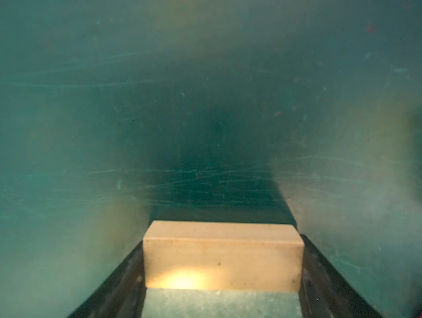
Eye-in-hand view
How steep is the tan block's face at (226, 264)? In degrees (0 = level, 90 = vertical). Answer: 1 deg
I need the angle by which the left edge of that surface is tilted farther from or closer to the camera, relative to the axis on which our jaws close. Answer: 1 deg farther from the camera
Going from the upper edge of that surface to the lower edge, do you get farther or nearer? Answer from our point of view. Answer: Farther
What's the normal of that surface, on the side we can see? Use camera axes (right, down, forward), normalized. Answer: (-0.03, 0.19, -0.98)
